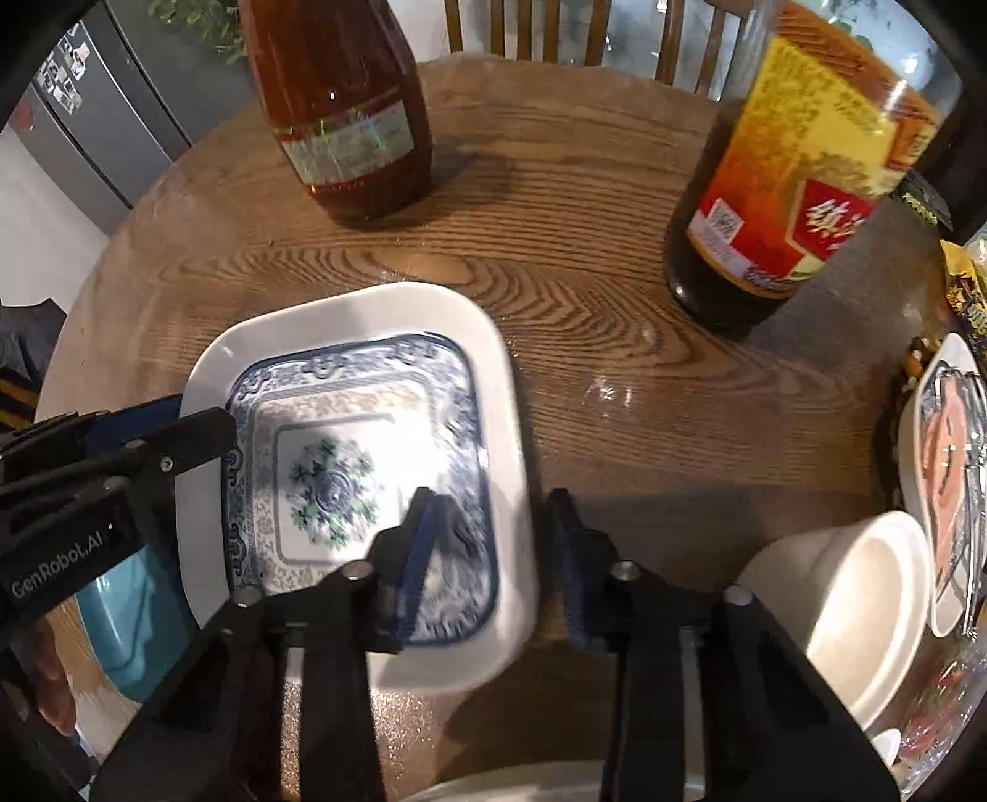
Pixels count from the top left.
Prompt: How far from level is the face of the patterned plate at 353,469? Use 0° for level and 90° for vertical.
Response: 2°

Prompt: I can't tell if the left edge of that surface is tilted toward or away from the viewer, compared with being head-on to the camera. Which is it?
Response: away

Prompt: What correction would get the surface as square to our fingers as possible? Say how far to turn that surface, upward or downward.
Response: turn it 30° down

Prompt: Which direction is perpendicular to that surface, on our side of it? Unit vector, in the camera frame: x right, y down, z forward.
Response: [-0.08, -0.27, -0.96]

